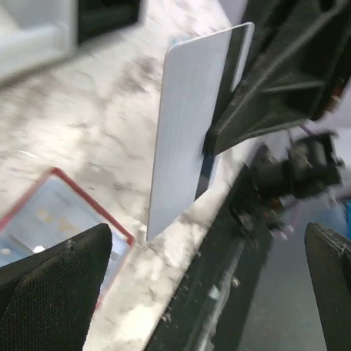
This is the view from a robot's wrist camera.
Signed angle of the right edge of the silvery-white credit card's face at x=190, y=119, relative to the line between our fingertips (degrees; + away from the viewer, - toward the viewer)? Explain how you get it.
Normal (right, down, forward): x=0.79, y=0.44, z=-0.42
Line between the fingertips: x=0.99, y=0.00, z=-0.13
Result: 57
